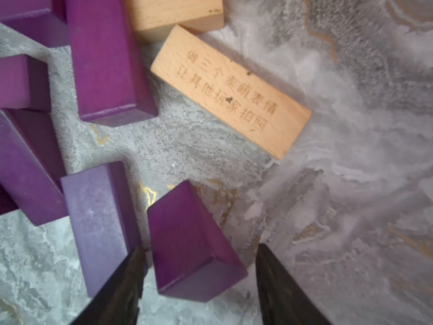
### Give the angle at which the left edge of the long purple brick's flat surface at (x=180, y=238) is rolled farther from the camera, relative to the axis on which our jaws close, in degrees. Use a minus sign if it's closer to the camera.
30

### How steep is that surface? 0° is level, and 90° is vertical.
43°.

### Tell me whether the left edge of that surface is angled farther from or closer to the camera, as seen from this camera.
Farther from the camera.

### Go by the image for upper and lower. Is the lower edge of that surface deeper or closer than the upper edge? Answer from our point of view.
Closer.

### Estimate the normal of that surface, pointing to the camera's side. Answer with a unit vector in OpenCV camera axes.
x=-0.43, y=-0.47, z=-0.77

